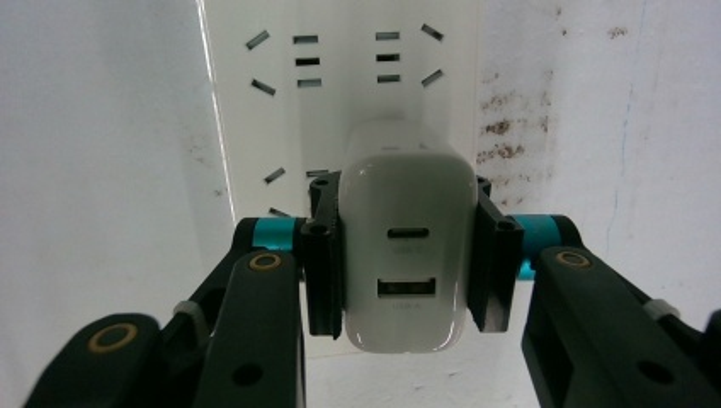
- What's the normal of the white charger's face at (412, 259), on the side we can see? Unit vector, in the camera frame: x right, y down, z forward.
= [0.03, 0.31, -0.95]
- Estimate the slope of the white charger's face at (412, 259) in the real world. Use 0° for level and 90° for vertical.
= 5 deg.
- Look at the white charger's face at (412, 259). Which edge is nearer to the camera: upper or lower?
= Upper.
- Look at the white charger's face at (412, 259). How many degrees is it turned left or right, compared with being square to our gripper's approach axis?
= Right by 2 deg.
